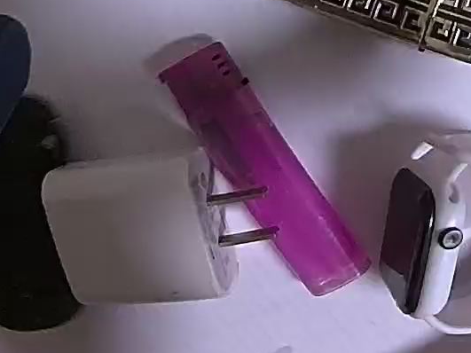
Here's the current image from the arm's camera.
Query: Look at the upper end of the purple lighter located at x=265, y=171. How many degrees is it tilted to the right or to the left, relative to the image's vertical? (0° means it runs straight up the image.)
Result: left by 36°
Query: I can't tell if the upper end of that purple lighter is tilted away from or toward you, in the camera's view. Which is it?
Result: toward
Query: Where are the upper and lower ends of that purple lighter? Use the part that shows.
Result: x=187, y=55 and x=349, y=282
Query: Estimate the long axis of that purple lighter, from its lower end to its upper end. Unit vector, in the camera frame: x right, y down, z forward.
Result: (-0.54, -0.82, -0.16)
